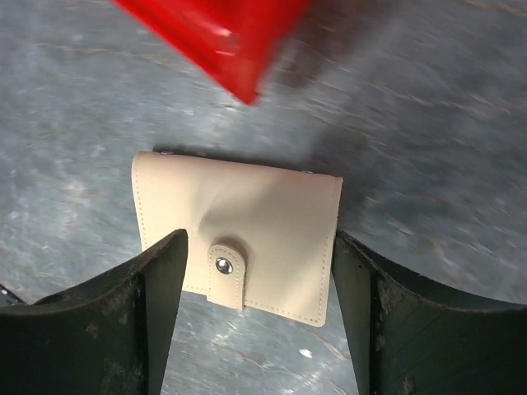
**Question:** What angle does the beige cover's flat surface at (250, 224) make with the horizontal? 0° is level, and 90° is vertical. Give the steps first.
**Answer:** Normal (right, down, forward): (-0.31, 0.31, -0.90)
Up: (-0.29, 0.37, -0.88)
Result: 4 degrees.

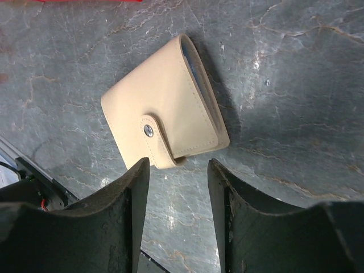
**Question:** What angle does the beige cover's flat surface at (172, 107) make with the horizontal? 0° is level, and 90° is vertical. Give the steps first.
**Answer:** Normal (right, down, forward): (-0.61, 0.28, -0.74)
Up: (-0.60, 0.29, -0.75)
Result: 1 degree.

